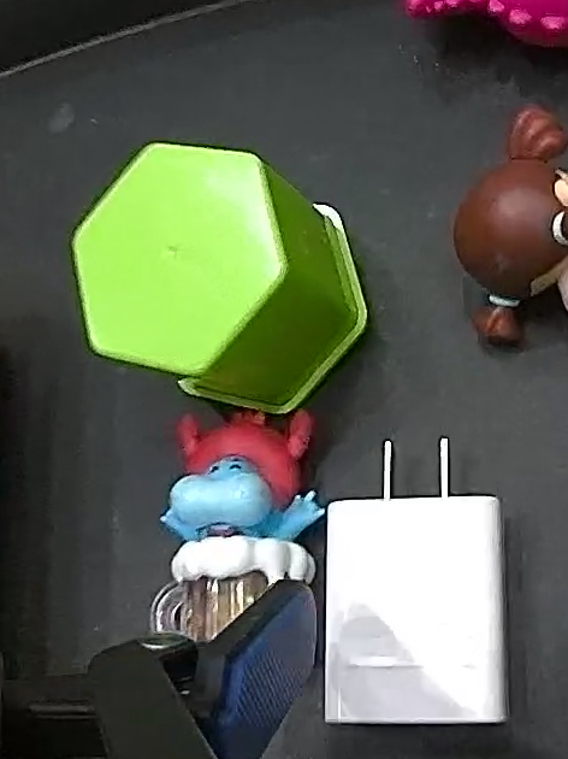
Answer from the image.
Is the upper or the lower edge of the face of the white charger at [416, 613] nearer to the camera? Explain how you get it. Normal (right, down, forward): x=-0.29, y=-0.39, z=-0.87
Result: Lower.
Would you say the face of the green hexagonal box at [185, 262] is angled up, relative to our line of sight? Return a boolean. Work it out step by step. Normal (right, down, forward): x=-0.34, y=-0.16, z=-0.93
Result: True
